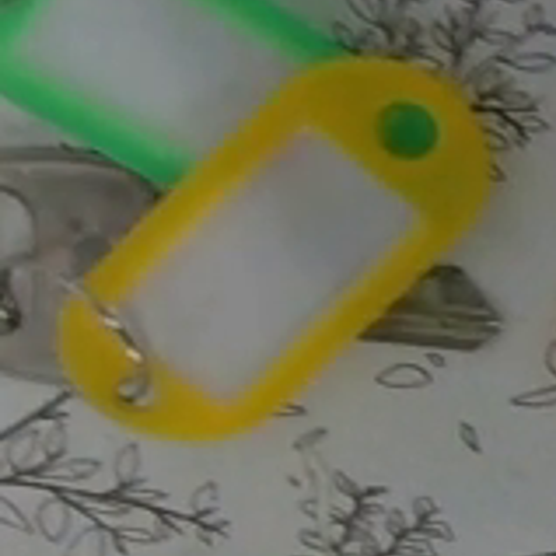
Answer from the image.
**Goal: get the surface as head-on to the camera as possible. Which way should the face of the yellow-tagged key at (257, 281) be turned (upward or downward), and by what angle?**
turn it 21 deg up

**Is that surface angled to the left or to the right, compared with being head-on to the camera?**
left

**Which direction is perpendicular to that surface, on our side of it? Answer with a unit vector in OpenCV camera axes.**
(-0.31, 0.34, -0.89)

